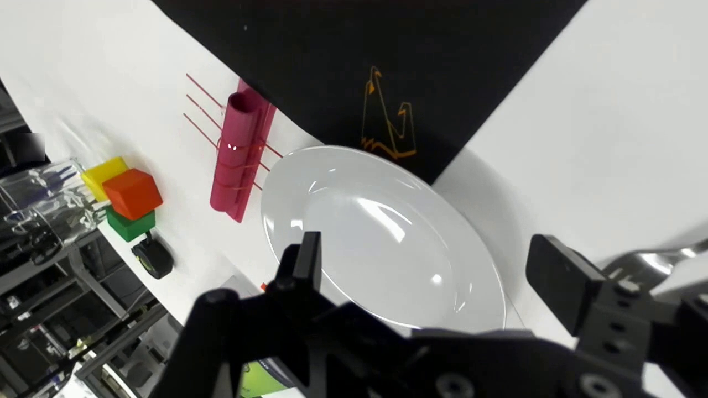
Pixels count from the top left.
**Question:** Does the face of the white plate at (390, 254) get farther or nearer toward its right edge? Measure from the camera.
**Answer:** Nearer

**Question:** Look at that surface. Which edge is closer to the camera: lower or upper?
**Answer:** Upper

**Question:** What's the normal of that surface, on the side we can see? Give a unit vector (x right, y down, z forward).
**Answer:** [-0.56, 0.47, -0.68]

